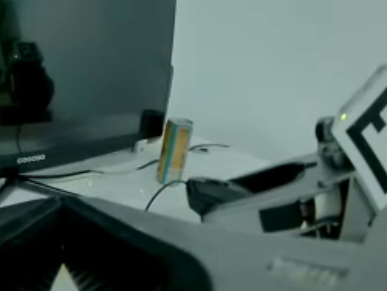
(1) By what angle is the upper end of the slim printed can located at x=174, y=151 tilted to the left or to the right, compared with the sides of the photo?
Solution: 12° right
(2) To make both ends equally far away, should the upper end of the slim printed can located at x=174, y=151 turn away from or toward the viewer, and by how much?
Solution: turn it 21° away from the viewer
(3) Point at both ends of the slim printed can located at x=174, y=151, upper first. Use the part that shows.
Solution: x=180, y=118 and x=167, y=184
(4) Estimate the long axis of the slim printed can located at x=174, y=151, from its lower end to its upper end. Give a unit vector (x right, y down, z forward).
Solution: (0.20, -0.93, -0.32)
